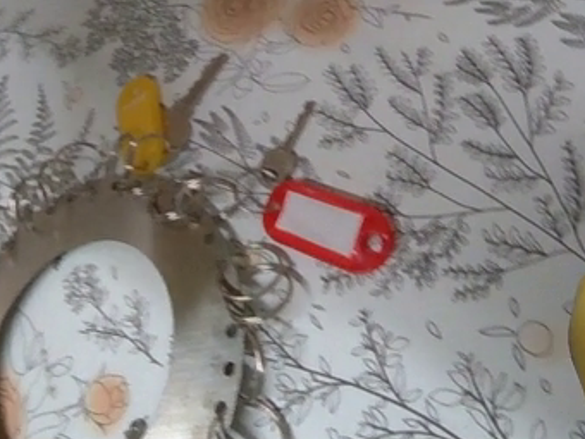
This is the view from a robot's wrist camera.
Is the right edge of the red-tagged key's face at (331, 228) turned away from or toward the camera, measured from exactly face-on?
toward the camera
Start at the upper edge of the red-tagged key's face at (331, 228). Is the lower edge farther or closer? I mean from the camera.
closer
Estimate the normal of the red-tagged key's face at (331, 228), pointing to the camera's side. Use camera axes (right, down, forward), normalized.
x=-0.40, y=-0.27, z=-0.87
